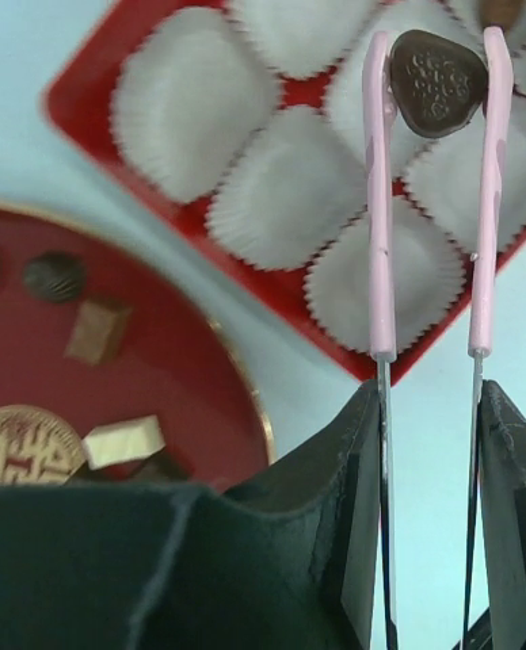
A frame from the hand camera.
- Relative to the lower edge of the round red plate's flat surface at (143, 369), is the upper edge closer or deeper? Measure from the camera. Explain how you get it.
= Normal (right, down, forward): [-0.25, 0.19, -0.95]
Result: Closer
